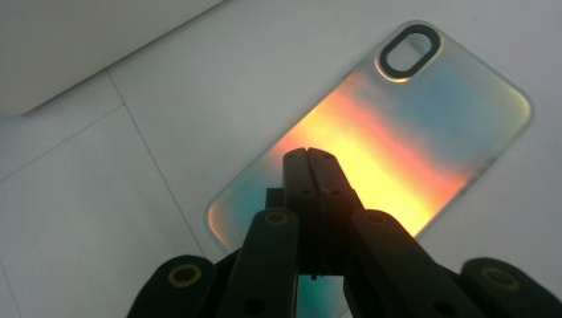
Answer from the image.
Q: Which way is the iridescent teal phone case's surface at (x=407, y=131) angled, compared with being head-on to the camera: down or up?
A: Up
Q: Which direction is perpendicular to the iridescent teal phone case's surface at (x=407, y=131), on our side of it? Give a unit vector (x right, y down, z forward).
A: (-0.08, -0.19, -0.98)
